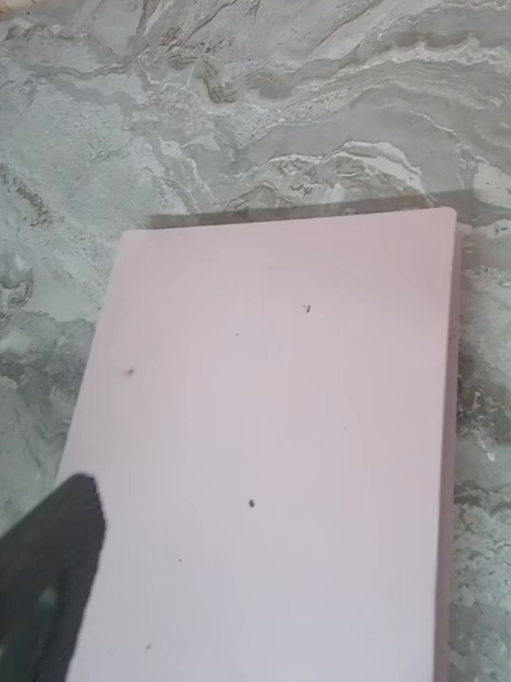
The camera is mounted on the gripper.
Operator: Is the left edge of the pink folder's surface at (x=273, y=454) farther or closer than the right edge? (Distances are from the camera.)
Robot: farther
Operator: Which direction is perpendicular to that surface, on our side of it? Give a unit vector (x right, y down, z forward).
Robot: x=-0.56, y=-0.19, z=-0.81
